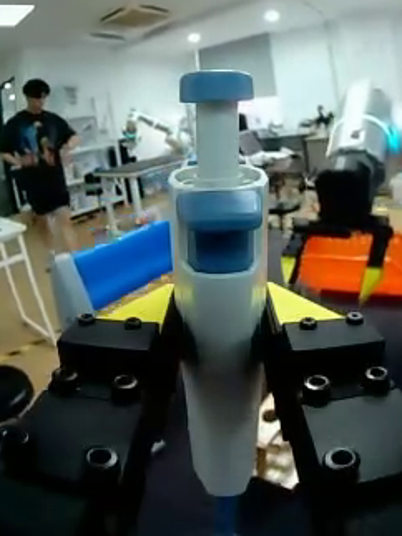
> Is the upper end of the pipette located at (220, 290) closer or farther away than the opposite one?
Closer
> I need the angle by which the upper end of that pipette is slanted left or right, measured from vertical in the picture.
Left by 1°
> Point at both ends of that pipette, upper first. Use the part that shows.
(216, 70) and (224, 503)
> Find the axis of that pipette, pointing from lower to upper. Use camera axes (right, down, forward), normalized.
[-0.03, -0.94, -0.34]
